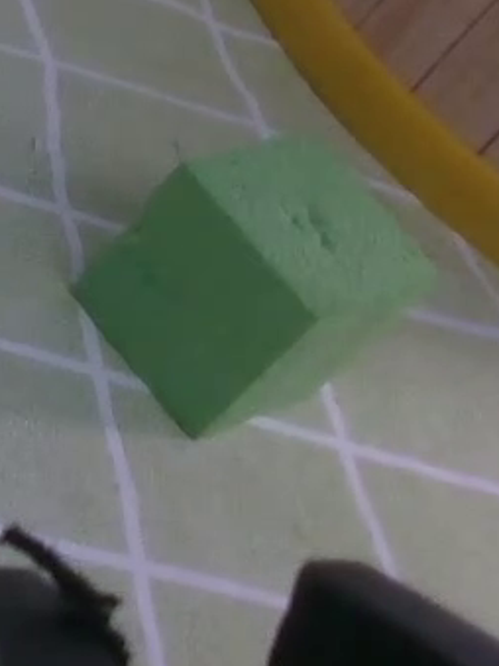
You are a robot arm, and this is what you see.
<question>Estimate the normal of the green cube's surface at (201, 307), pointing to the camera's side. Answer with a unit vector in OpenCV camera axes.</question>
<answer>x=-0.57, y=0.20, z=-0.79</answer>
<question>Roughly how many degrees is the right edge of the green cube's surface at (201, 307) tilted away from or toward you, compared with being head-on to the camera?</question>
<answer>37° toward me</answer>
